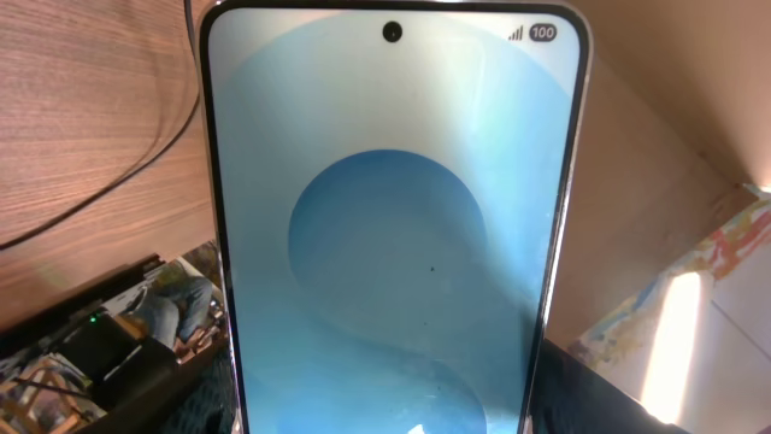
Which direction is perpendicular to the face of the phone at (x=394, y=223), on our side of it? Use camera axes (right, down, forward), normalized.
[-0.02, 0.27, -0.96]
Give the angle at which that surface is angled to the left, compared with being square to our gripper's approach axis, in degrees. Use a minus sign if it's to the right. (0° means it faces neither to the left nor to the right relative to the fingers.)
1
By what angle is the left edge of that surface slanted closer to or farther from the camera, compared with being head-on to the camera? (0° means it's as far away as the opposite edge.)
0 deg
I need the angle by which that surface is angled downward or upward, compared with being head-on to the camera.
17 deg down
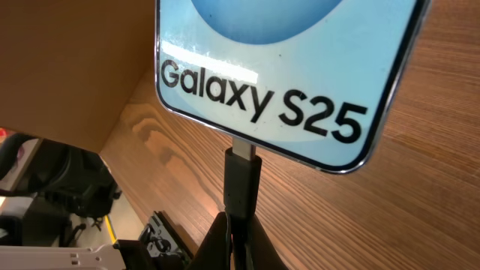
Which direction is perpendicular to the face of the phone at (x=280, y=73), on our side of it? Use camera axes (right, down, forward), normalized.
[-0.54, 0.23, -0.81]
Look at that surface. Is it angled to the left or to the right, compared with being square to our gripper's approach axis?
left
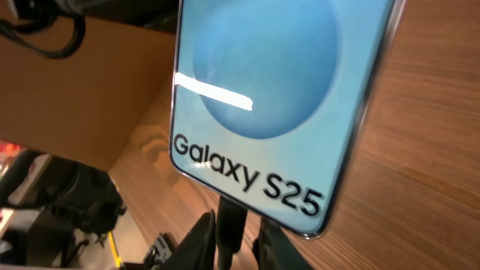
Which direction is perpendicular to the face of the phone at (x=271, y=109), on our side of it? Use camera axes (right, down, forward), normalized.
[-0.47, 0.13, -0.87]
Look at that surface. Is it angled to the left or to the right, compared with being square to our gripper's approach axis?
left
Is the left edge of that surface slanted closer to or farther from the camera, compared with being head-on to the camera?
farther
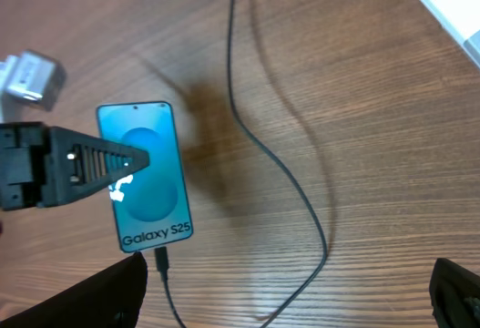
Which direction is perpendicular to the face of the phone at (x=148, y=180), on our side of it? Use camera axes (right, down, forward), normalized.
[0.22, -0.07, -0.97]
